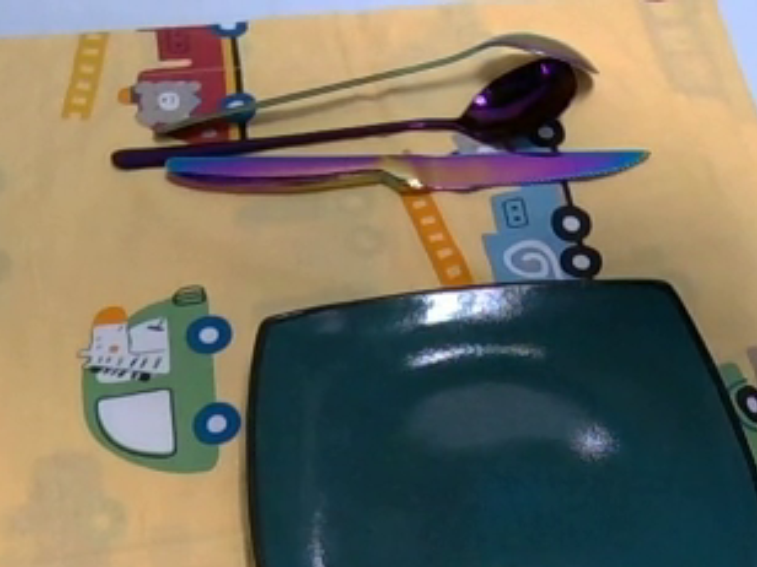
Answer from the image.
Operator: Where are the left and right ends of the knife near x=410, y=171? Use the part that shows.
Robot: x=168, y=176 and x=646, y=168
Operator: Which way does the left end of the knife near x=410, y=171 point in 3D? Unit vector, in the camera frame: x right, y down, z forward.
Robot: x=-1.00, y=0.04, z=-0.02
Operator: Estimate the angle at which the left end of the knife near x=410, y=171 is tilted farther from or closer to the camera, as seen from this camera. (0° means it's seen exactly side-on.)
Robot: Closer by 3°
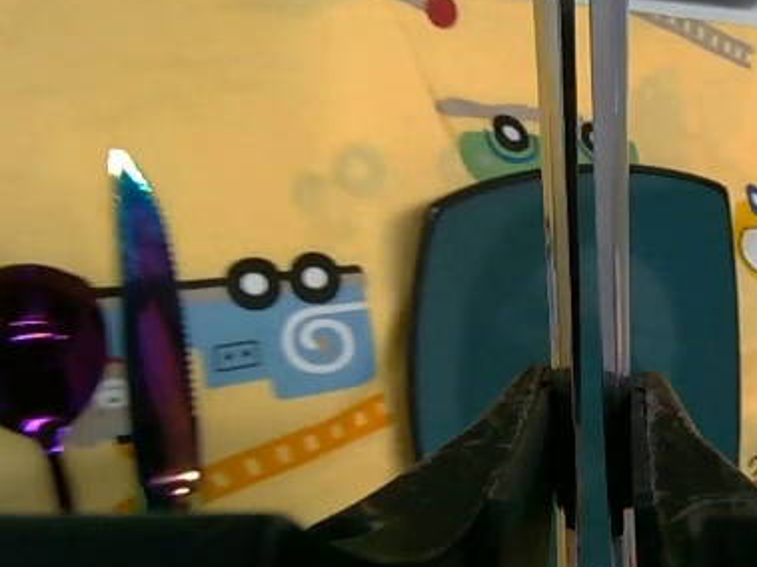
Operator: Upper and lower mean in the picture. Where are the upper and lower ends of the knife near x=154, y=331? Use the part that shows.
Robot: x=134, y=150 and x=175, y=510
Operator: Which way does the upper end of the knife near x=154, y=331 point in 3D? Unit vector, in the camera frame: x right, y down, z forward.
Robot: x=-0.07, y=-0.99, z=-0.09
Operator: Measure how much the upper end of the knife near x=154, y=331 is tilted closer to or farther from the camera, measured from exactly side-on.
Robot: Closer by 7°
